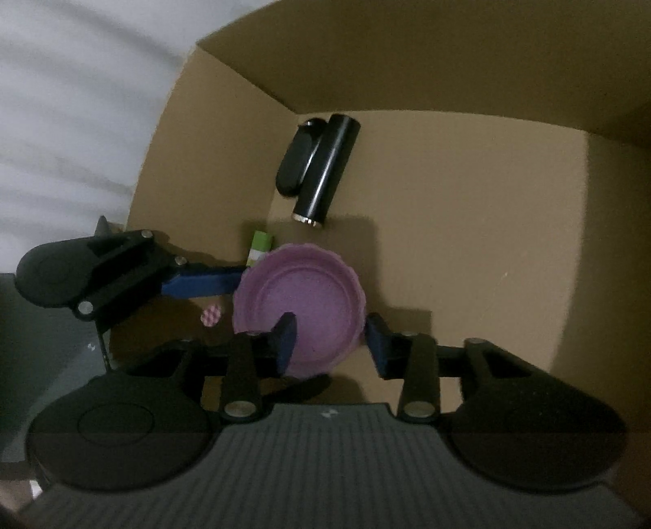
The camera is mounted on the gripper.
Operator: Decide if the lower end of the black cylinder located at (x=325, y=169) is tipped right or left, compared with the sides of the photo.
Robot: left
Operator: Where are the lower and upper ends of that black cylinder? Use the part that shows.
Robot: (x=305, y=223) and (x=347, y=115)
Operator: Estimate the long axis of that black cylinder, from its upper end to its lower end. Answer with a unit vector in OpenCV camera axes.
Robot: [-0.35, 0.93, 0.11]
